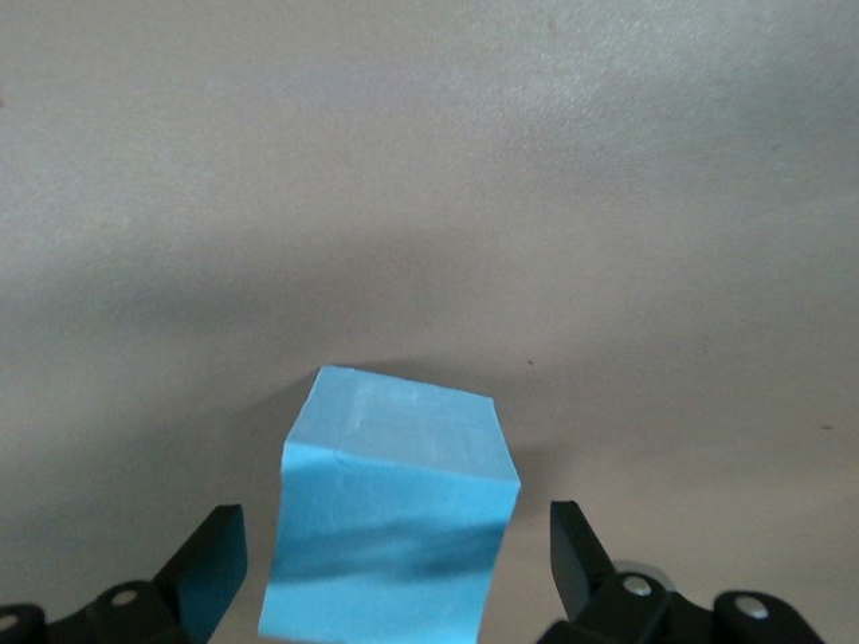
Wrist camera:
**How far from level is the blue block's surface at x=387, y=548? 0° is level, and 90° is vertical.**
3 deg.

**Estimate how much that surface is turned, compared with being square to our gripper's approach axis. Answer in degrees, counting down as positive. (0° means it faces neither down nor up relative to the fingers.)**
6

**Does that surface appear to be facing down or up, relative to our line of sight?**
Down.

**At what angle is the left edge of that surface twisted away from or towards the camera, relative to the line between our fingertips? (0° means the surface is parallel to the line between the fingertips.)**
Towards the camera by 2 deg.

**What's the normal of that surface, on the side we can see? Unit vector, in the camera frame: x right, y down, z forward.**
(0.04, 0.22, -0.98)

